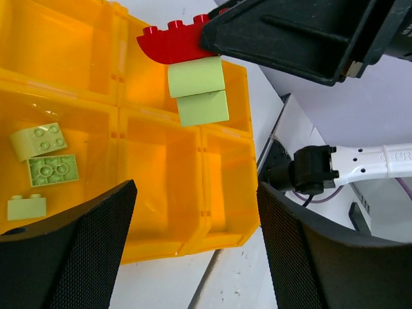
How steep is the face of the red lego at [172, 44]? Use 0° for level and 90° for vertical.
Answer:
58 degrees
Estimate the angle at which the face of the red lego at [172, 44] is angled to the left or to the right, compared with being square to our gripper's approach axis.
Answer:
left by 6 degrees
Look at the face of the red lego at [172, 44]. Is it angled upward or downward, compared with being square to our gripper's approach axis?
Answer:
up
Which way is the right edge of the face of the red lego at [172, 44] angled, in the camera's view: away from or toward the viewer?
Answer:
toward
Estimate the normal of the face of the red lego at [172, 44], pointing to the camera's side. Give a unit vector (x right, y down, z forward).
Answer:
(-0.10, 0.34, -0.93)
